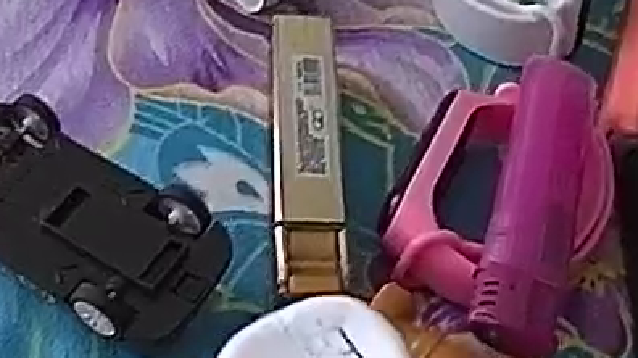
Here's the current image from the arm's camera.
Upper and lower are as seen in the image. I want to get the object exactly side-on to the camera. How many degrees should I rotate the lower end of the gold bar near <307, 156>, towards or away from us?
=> Turn it 37° away from us
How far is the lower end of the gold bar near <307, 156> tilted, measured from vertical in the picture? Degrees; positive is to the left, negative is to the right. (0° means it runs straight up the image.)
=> -3
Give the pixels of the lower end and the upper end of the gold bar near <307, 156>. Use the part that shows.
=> <316, 298> and <299, 14>
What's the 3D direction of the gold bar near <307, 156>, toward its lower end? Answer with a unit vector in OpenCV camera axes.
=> x=0.06, y=0.82, z=-0.57
